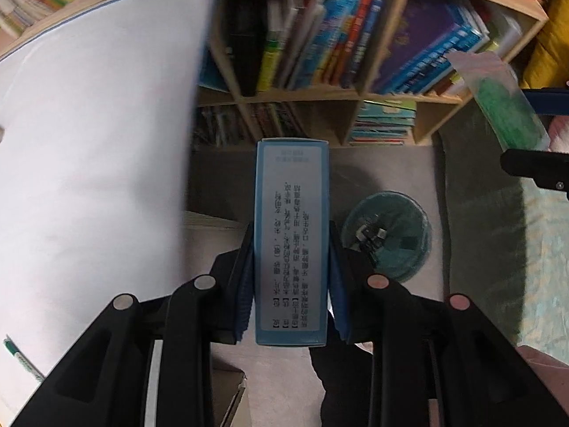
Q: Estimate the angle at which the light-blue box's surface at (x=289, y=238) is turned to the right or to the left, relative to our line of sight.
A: 1 deg right
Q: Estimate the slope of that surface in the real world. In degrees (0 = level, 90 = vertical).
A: 2 deg
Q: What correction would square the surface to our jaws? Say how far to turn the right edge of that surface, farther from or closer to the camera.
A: Turn it 1 deg closer to the camera
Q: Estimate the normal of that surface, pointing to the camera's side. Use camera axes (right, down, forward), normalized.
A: x=0.00, y=-0.08, z=-1.00
